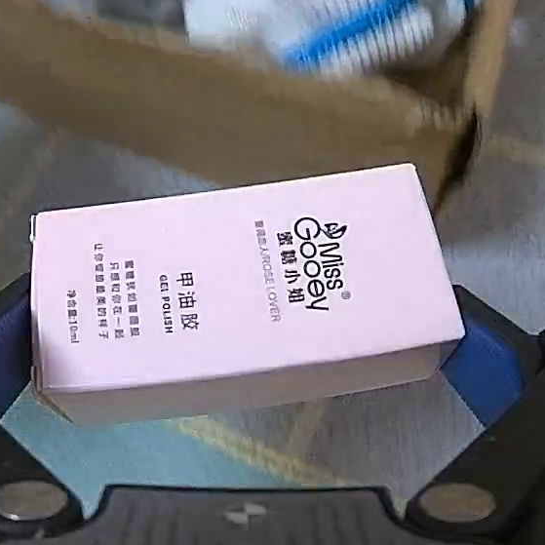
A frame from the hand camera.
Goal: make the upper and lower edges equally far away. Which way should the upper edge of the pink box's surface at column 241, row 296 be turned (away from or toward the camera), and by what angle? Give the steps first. Normal (right, down, forward): x=0.02, y=-0.37, z=-0.93
Result: turn it 20° toward the camera
